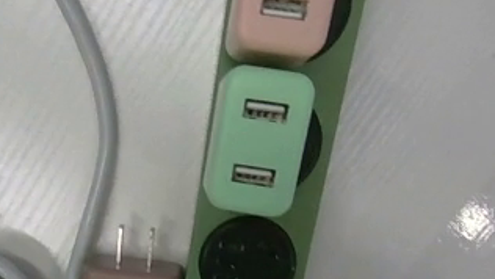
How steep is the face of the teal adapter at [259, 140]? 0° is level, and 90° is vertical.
2°

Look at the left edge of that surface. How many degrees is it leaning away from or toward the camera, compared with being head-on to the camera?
toward the camera by 4°

